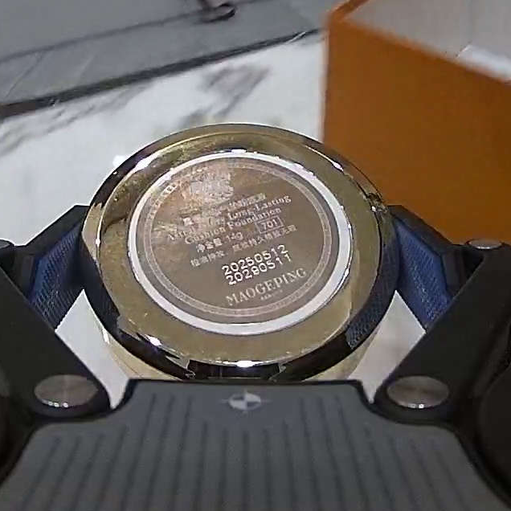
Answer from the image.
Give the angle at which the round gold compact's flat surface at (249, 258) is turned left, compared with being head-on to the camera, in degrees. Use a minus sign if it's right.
-2
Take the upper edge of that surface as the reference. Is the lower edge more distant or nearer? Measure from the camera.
nearer
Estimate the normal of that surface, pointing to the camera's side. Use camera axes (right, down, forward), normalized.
x=0.04, y=-0.49, z=-0.87
